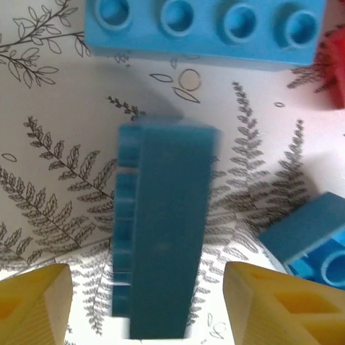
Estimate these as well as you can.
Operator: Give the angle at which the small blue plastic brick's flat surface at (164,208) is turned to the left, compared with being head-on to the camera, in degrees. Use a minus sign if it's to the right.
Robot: -8
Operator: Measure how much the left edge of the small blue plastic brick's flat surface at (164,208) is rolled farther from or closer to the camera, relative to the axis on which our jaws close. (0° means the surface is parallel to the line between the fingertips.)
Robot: Closer by 3°
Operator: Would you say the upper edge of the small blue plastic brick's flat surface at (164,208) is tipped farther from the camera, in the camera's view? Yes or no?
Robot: No
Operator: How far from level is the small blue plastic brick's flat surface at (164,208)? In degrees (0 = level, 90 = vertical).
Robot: 1°
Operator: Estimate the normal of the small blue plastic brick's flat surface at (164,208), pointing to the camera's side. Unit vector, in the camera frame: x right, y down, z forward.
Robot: [0.15, 0.26, -0.95]
